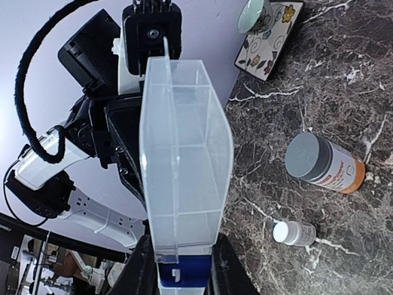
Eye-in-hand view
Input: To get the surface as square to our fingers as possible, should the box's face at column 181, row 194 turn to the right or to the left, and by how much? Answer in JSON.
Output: {"turn": "left", "degrees": 6}
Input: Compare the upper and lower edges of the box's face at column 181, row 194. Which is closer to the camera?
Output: the upper edge
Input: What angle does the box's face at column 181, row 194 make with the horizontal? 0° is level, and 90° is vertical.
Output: 87 degrees
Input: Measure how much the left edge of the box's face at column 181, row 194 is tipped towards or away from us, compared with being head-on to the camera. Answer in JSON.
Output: {"direction": "towards", "degrees": 7}
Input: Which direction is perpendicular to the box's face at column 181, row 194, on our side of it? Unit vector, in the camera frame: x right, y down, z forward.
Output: (0.15, 0.48, -0.86)
